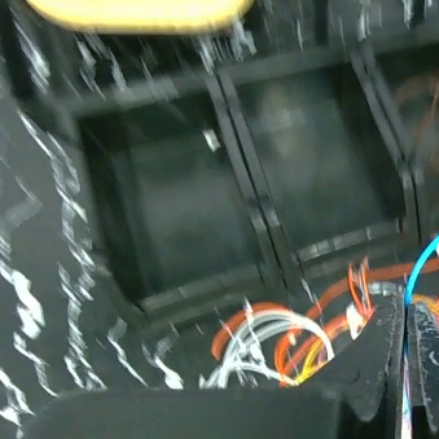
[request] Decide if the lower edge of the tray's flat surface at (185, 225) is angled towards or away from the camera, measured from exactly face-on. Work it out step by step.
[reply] Normal (right, down, forward): x=-0.17, y=-0.36, z=-0.92
Result: Towards.
